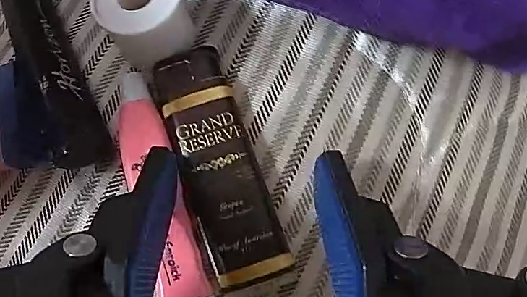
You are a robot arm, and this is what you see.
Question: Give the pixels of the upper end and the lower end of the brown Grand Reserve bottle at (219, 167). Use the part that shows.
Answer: (186, 50) and (255, 283)

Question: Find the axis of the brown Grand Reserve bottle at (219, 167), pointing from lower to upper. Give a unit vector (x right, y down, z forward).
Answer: x=-0.30, y=-0.92, z=0.23

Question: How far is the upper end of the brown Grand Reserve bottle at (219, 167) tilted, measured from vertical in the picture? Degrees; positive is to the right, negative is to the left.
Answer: -17

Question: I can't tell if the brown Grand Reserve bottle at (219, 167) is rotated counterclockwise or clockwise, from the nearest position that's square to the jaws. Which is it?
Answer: CCW

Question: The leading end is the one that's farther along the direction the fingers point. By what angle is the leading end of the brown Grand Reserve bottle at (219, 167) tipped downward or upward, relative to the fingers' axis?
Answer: 48 degrees up

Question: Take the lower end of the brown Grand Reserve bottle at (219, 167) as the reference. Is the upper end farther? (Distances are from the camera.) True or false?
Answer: True

